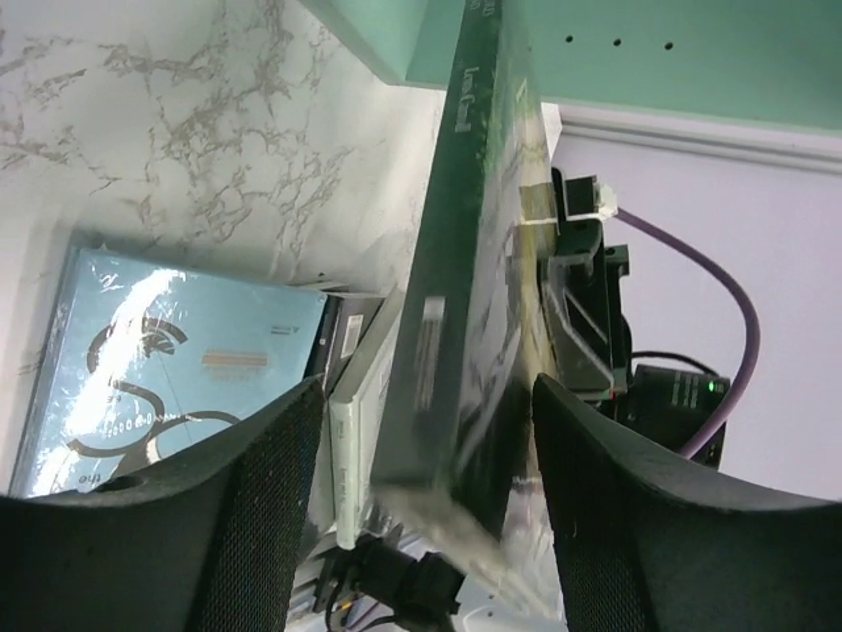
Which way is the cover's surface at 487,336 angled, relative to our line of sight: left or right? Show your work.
Normal (right, down, forward): [0.93, -0.05, -0.37]
Result: right
